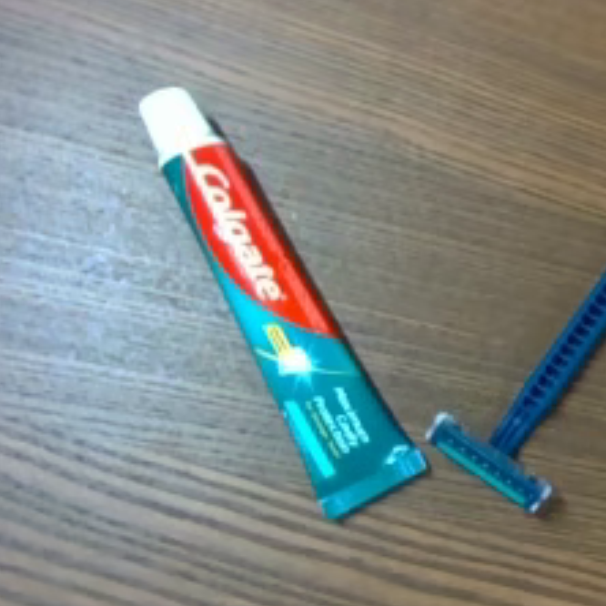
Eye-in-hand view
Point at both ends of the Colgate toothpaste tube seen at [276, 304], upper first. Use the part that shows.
[162, 89] and [379, 497]
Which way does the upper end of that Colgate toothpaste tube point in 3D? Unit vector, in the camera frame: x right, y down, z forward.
[-0.43, -0.88, 0.20]
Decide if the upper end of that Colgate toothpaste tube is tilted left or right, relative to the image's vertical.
left
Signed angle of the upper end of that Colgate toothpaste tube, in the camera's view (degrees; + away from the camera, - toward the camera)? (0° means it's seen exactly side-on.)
12
